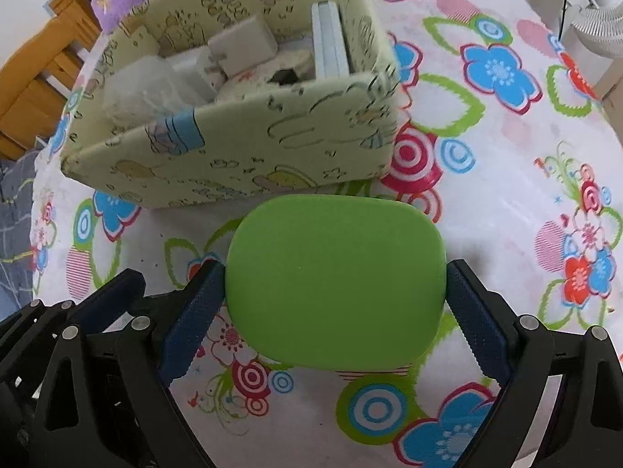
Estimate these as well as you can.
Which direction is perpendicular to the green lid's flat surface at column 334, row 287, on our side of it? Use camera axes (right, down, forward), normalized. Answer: [-0.12, -0.07, -0.99]
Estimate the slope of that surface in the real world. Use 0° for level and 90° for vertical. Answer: 8°.
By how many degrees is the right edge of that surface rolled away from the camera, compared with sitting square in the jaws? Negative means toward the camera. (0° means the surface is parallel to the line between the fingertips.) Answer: -2
